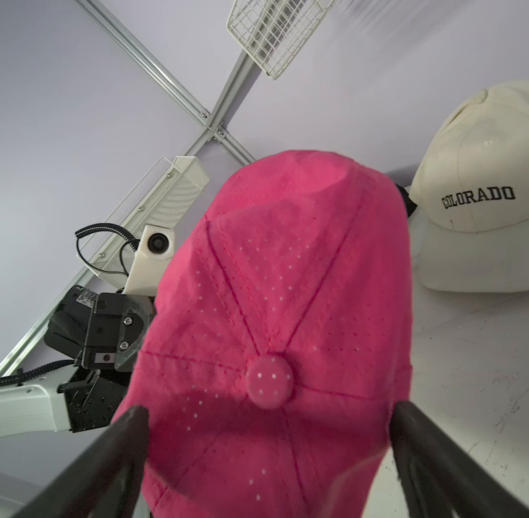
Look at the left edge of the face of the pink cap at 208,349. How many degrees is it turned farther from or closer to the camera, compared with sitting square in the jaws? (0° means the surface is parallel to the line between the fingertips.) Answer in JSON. {"direction": "farther", "degrees": 3}
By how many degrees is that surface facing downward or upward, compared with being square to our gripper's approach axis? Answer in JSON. {"direction": "up", "degrees": 39}
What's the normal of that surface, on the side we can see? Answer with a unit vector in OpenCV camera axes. (-0.06, -0.19, -0.98)
